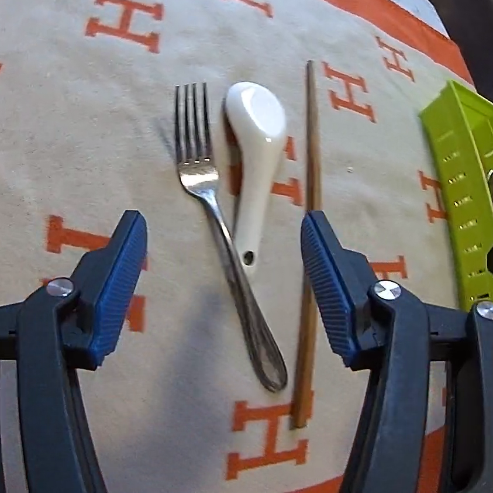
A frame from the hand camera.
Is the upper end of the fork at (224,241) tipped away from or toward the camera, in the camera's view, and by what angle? Away by 3 deg
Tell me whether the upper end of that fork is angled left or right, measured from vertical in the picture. Left
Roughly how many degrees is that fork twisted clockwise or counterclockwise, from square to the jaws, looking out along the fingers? Counterclockwise by 22 deg
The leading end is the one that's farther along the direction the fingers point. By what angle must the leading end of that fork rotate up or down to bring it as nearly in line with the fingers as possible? Turn it down by 54 deg
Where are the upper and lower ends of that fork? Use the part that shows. (174,87) and (278,391)
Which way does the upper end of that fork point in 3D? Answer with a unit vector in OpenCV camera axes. [-0.33, -0.94, 0.01]
